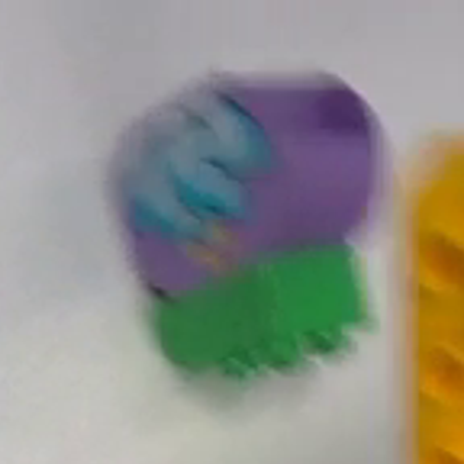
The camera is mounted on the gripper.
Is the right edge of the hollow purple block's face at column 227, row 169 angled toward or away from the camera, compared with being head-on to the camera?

Toward

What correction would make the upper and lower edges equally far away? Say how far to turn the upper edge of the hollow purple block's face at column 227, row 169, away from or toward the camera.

Turn it 5 degrees away from the camera

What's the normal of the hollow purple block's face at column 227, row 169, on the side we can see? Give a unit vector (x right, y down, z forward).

[-0.76, 0.09, -0.64]

